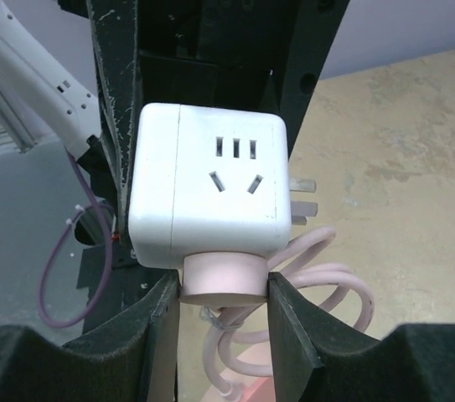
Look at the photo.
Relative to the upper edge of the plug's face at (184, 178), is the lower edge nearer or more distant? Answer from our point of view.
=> nearer
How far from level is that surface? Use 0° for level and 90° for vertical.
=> 29°
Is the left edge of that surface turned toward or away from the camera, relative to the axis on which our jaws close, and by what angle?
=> 8° toward the camera
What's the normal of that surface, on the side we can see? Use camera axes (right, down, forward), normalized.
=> x=0.15, y=-0.36, z=-0.92
